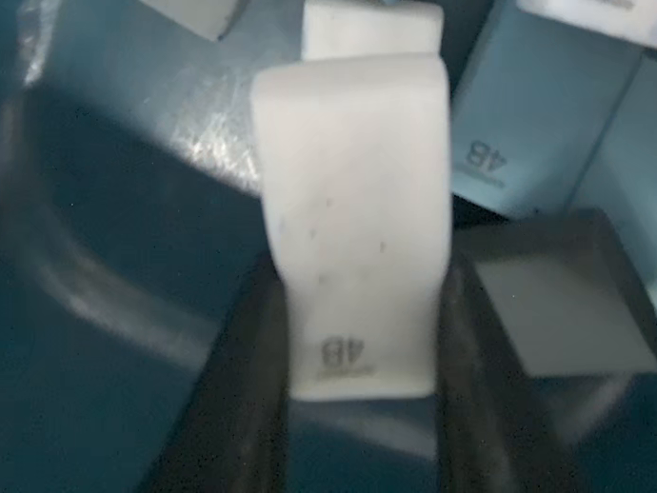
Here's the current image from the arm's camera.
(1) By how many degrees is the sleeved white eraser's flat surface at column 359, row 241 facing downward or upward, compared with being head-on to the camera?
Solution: 34 degrees down
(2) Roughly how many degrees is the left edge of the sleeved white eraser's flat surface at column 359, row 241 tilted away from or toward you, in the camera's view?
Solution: 1 degree away
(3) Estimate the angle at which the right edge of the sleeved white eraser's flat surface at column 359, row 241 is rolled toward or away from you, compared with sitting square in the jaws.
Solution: 0 degrees
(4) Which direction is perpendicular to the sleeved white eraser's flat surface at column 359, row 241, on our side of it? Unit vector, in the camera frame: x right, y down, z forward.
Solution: (-0.05, 0.57, -0.82)
